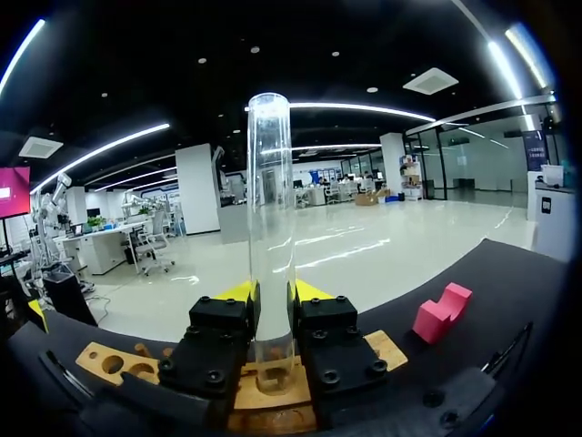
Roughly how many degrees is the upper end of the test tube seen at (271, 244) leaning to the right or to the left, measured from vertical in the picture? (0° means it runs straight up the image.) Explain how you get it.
Ends: upper (270, 93); lower (276, 393)
Result: 1° left
